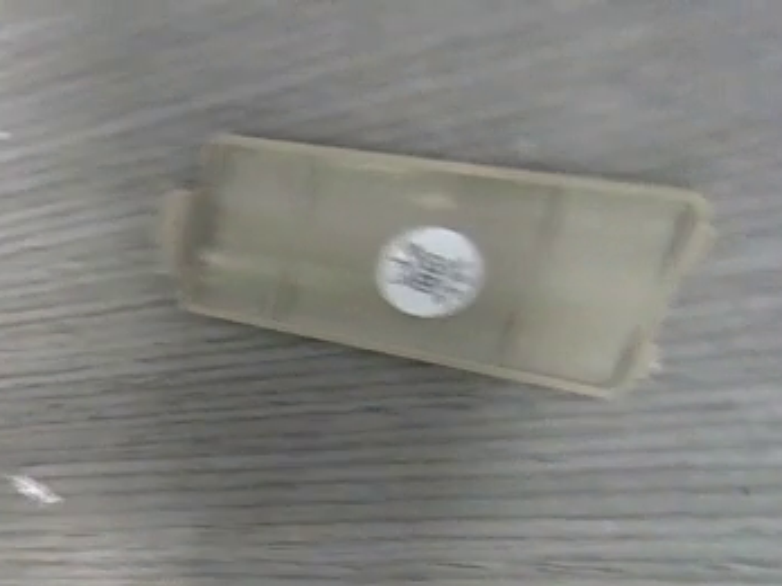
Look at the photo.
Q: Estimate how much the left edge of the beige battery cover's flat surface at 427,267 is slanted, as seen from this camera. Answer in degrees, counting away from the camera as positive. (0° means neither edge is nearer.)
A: 6
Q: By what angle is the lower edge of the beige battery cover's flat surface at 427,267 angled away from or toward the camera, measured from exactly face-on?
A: Away by 8 degrees
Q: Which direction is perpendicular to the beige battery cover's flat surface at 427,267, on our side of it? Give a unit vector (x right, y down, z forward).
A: x=-0.14, y=0.17, z=-0.98
